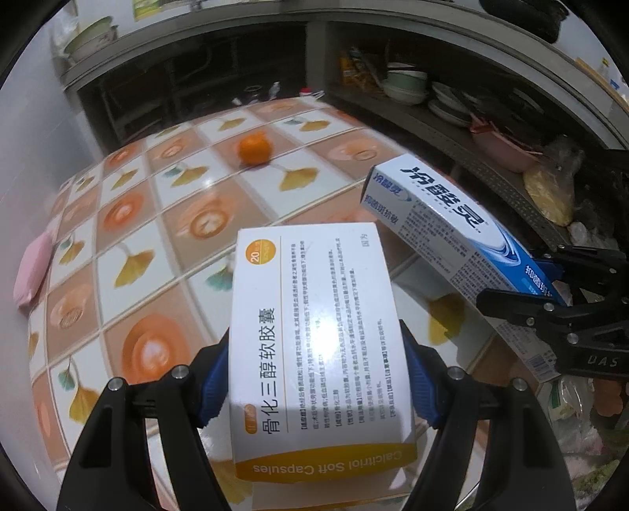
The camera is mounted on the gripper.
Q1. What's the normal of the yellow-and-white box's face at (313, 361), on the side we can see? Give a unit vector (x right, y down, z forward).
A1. [0.06, -0.55, -0.83]

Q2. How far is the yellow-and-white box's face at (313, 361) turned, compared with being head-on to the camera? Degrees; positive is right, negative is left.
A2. 3

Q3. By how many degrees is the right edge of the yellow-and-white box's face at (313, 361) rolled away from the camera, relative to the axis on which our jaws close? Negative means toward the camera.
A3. 3

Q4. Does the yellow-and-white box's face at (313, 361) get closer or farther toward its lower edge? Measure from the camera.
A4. Closer

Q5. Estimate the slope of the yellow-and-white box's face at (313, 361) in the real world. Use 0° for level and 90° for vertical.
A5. 3 degrees

